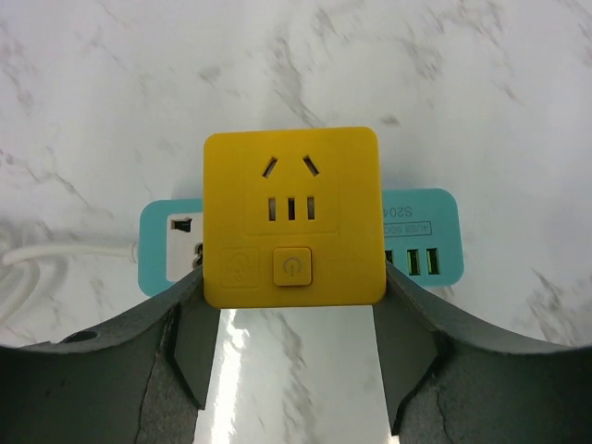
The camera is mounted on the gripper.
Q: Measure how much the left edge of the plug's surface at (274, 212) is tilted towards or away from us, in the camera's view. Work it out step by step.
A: Normal (right, down, forward): (-0.06, -0.07, -1.00)
Result: 7 degrees away.
